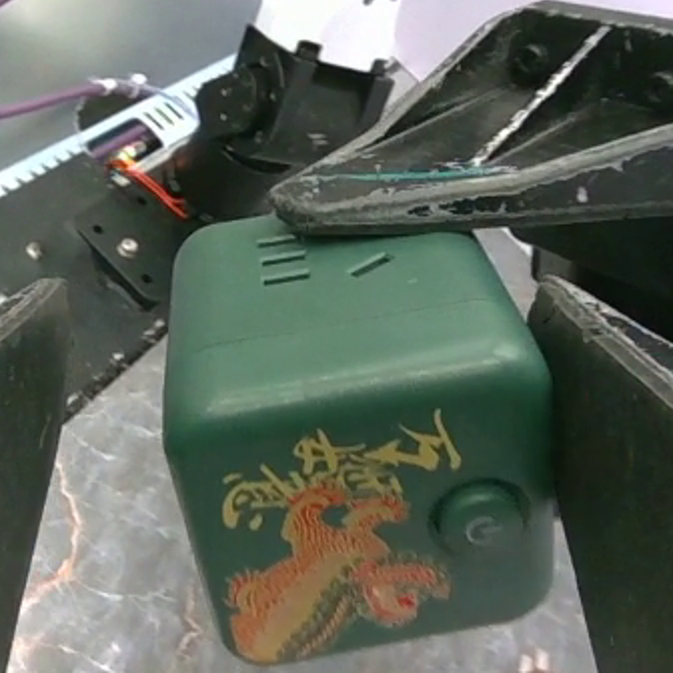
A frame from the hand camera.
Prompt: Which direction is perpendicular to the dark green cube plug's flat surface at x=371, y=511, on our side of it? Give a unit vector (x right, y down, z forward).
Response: [0.11, 0.53, -0.84]

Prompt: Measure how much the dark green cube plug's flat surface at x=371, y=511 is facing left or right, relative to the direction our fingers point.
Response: right by 5°

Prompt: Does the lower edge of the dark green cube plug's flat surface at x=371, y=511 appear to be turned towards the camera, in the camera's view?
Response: no

